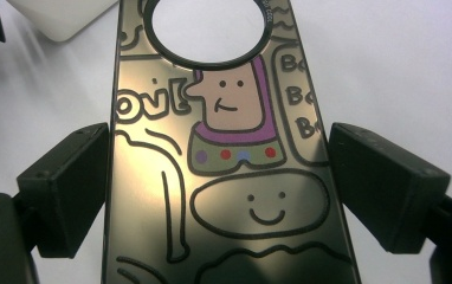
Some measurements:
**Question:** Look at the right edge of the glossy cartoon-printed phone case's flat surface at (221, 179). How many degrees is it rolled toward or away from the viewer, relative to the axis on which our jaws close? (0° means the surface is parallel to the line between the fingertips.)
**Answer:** 0 deg

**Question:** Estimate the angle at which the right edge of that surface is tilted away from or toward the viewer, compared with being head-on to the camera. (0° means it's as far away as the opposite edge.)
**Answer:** 5 deg away

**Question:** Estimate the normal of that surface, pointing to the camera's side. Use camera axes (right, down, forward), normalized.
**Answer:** [0.11, -0.26, -0.96]

